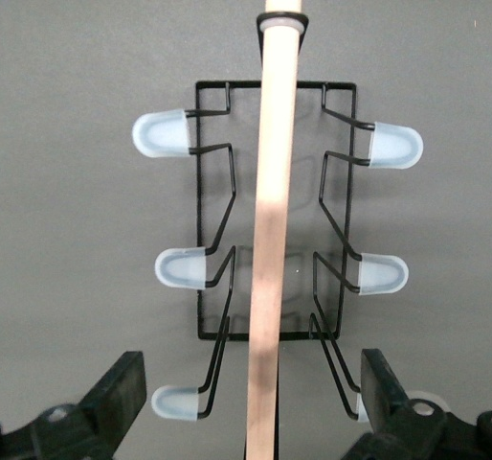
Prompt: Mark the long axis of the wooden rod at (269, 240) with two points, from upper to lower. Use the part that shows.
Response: (281, 25) and (257, 459)

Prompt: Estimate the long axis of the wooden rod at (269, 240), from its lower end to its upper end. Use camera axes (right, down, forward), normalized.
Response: [0.04, -0.98, -0.21]

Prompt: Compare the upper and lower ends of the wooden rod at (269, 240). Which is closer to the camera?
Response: upper

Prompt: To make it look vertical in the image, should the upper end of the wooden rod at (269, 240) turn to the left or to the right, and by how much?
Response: turn it left by 3°

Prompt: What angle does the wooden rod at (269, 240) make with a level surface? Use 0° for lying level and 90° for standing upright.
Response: 1°

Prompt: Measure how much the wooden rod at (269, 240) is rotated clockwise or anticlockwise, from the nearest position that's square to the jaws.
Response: clockwise by 4°

